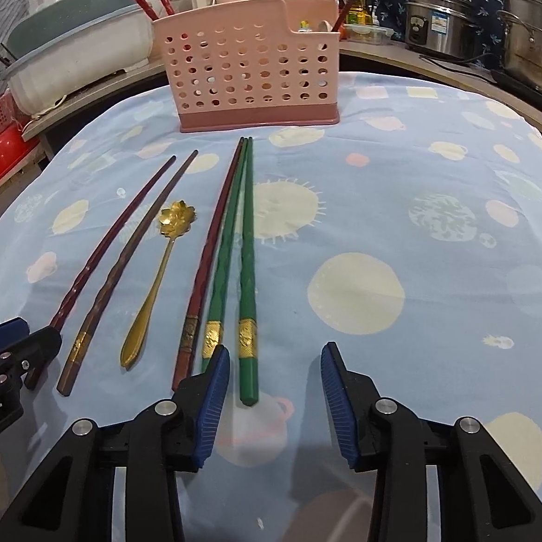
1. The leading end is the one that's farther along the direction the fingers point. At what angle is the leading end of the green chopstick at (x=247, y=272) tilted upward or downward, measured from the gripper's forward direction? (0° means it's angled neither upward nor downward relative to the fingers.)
38° up
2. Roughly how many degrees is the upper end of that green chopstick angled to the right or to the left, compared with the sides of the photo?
0°
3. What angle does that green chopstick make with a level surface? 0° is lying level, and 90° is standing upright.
1°
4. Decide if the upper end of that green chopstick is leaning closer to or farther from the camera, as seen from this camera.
farther
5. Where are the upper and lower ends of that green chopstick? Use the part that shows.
(x=250, y=138) and (x=248, y=406)
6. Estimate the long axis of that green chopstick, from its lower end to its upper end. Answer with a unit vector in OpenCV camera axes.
(-0.05, -0.77, 0.63)
